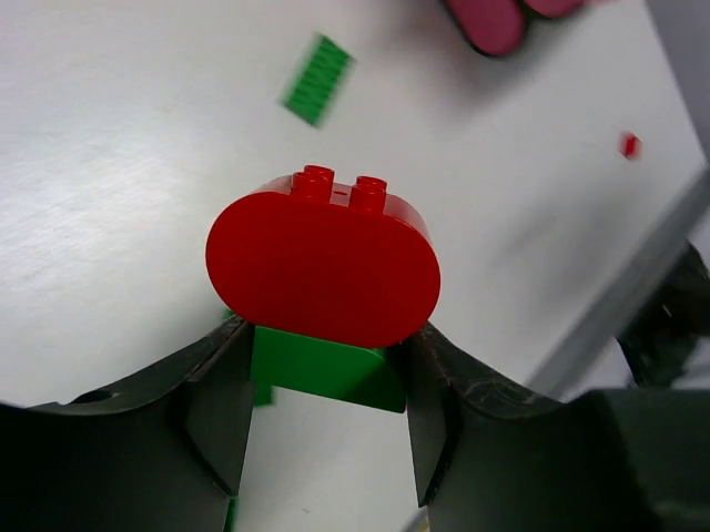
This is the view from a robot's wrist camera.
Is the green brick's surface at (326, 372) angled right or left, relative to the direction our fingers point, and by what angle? 4 degrees left.
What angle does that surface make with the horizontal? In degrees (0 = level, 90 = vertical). 41 degrees.
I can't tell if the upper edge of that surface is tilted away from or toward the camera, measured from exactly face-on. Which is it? Toward the camera.
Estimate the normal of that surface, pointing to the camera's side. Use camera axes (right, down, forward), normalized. x=-0.06, y=0.37, z=-0.93
